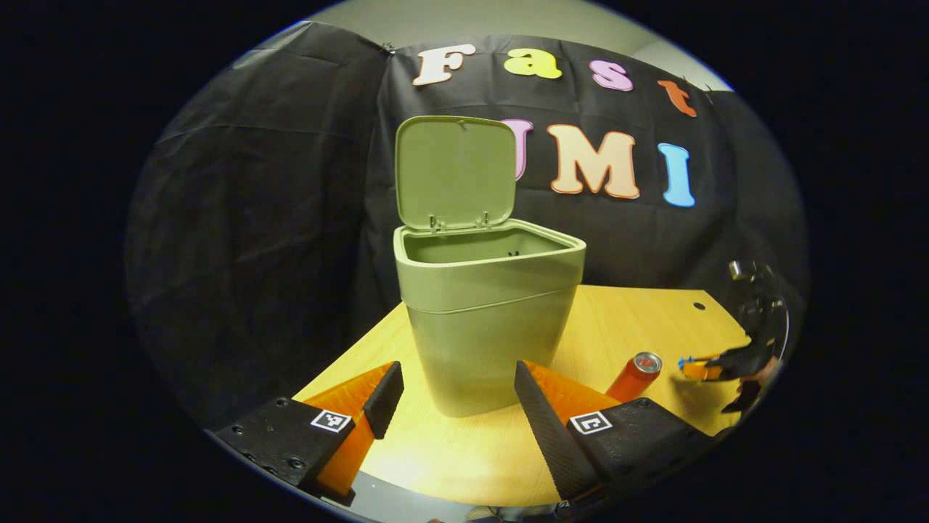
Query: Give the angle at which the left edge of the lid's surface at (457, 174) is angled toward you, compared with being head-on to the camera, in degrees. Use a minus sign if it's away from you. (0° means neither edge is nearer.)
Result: 14
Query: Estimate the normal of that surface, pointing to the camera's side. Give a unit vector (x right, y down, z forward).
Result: (0.27, 0.38, -0.88)
